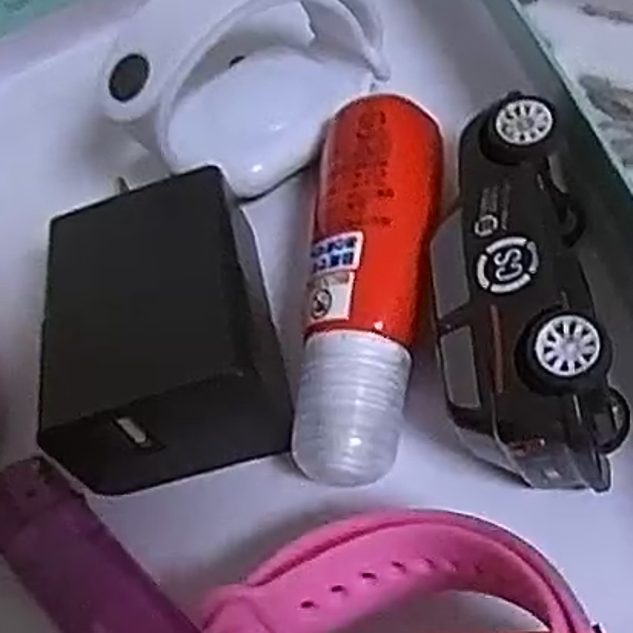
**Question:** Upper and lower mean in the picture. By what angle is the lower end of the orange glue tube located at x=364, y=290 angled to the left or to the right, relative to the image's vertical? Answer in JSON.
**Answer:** {"direction": "left", "degrees": 8}

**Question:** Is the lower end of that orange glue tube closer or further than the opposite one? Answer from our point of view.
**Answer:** Closer.

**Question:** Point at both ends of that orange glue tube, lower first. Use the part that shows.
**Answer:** x=338, y=486 and x=391, y=94

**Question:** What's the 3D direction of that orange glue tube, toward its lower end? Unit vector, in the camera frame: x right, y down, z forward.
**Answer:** [-0.14, 0.93, -0.35]

